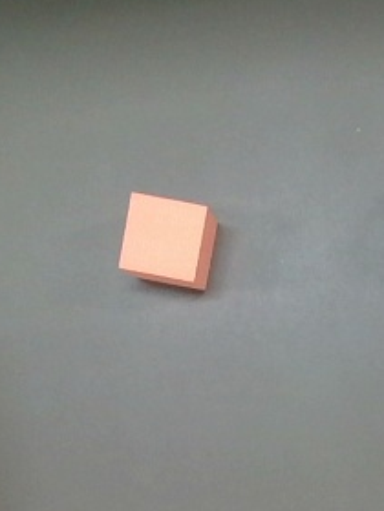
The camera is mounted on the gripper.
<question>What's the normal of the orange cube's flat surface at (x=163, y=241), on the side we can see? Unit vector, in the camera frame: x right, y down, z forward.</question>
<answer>[-0.15, -0.14, -0.98]</answer>
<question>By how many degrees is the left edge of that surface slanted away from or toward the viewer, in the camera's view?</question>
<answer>11 deg away</answer>
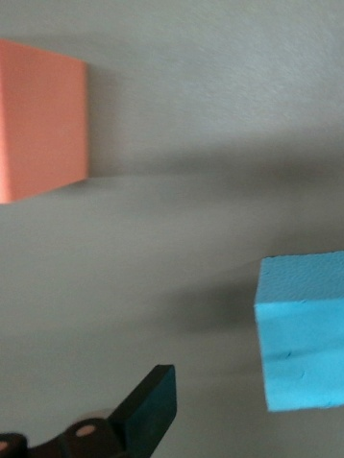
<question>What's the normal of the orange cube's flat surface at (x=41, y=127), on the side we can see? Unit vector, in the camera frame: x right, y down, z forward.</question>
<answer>[0.96, 0.14, -0.24]</answer>
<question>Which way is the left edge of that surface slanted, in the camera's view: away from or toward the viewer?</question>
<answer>Toward</answer>
